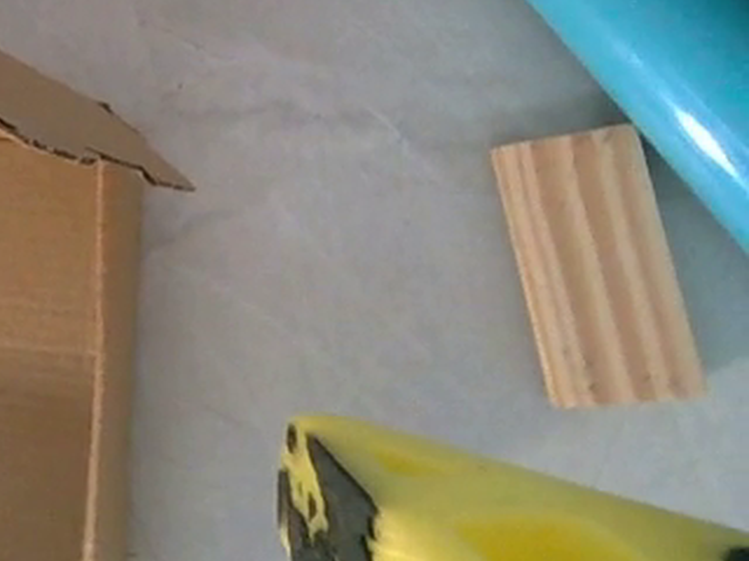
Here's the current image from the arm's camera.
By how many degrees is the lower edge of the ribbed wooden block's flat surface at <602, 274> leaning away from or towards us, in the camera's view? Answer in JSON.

{"direction": "away", "degrees": 4}

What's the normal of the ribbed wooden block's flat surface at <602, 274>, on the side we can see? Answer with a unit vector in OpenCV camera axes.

x=-0.03, y=0.09, z=-1.00

